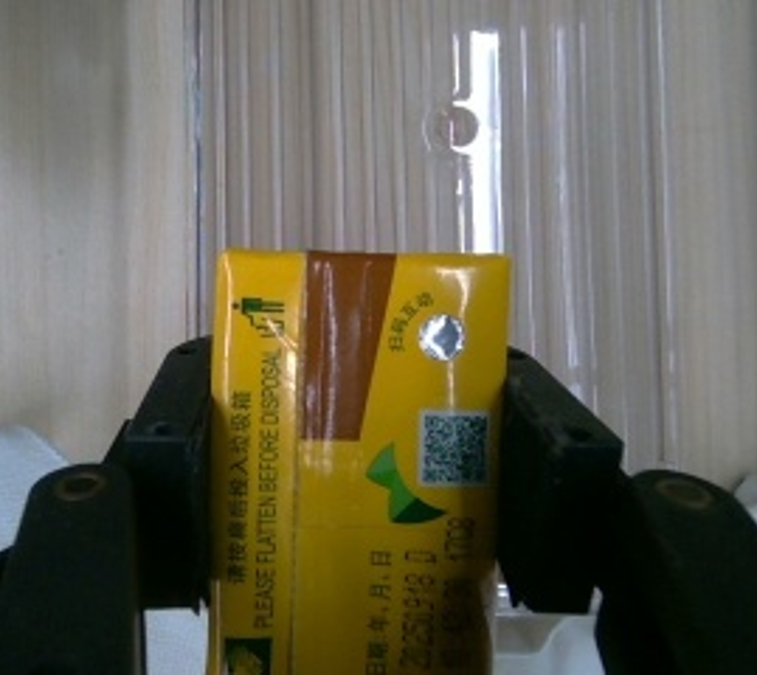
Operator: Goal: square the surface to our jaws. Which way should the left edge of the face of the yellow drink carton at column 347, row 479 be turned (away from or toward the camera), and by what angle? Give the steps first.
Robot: Normal (right, down, forward): (0.15, -0.02, -0.99)
Line between the fingertips: (0.99, 0.01, 0.16)
Result: 0°
